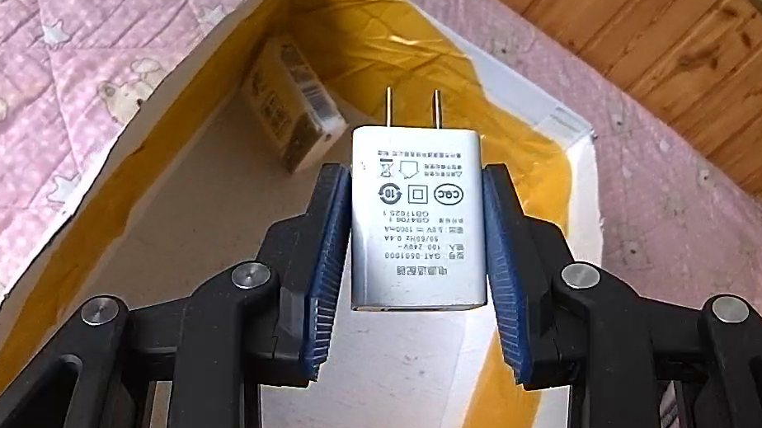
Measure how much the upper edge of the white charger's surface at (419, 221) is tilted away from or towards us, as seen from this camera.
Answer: Away by 8°.
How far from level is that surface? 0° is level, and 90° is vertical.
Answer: 31°.
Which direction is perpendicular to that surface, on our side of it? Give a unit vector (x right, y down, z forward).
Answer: x=0.01, y=-0.15, z=-0.99
